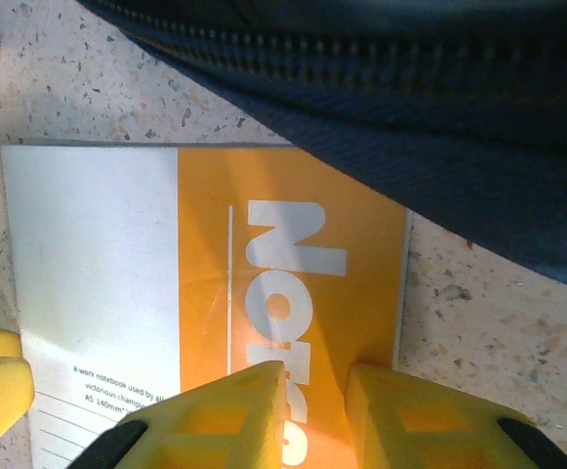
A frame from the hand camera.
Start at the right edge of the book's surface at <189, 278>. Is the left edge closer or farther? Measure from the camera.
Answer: Farther
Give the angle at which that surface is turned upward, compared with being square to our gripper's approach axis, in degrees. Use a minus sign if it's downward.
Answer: 18
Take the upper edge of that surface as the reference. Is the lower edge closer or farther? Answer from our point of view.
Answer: Farther
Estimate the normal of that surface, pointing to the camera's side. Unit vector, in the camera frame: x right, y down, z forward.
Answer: (-0.47, 0.13, -0.87)
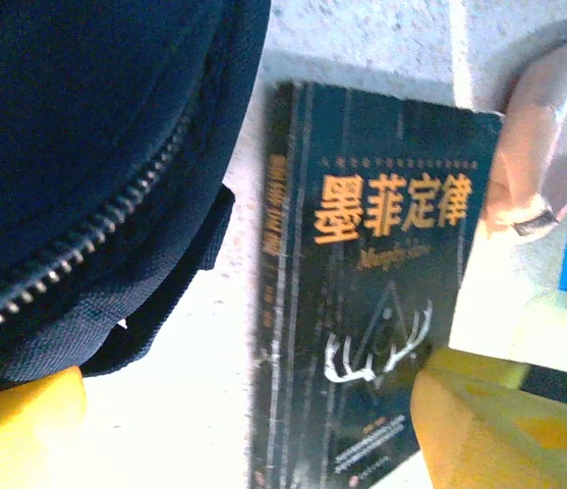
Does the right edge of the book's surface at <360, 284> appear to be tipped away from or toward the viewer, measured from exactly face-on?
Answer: Away
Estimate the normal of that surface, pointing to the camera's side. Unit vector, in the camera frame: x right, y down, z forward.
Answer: (0.64, 0.22, -0.73)
